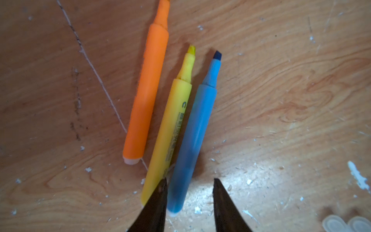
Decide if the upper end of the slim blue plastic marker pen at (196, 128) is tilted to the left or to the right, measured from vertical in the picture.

Right.

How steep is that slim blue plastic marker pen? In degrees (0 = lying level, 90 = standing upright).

4°.

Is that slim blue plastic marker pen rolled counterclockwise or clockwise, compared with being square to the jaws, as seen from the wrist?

CW.

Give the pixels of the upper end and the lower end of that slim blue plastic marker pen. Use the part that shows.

(219, 51) and (170, 215)

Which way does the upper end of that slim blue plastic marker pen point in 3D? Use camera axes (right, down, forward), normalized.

[0.31, -0.95, -0.04]

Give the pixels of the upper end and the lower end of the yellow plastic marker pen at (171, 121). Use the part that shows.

(193, 45) and (147, 206)

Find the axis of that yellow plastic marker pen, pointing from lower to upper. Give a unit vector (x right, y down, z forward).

[0.29, -0.95, -0.08]

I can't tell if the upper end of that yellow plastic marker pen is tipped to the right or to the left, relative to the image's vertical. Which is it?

Right.

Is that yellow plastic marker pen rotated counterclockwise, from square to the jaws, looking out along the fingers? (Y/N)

N

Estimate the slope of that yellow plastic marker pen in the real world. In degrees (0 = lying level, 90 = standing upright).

1°.

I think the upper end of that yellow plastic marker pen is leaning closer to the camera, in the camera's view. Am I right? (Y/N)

Y

